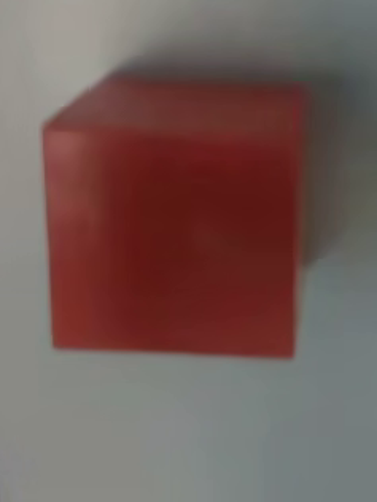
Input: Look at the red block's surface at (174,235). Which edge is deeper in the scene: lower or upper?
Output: the lower edge
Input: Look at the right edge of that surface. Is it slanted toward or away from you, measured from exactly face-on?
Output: toward me
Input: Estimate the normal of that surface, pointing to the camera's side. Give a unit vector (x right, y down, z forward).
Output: (-0.15, 0.29, -0.95)
